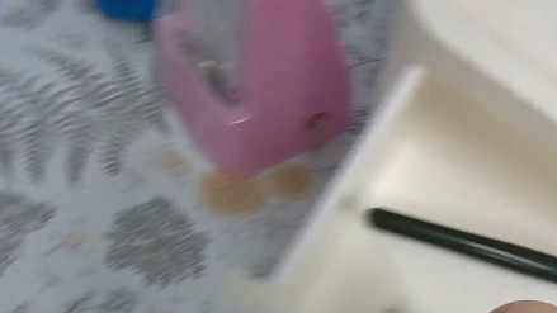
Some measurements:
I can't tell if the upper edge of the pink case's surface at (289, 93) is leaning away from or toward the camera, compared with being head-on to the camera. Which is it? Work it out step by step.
Normal (right, down, forward): [0.51, 0.72, -0.47]
Result: toward

